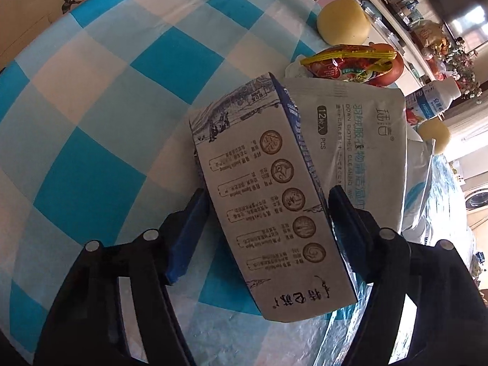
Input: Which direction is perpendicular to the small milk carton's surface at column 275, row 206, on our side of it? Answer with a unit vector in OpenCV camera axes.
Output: (-0.38, 0.11, -0.92)
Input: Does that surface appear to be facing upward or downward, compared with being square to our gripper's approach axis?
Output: Up
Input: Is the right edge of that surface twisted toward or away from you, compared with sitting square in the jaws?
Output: Toward
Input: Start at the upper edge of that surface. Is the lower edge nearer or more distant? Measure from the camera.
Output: More distant
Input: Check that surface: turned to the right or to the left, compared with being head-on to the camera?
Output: Left
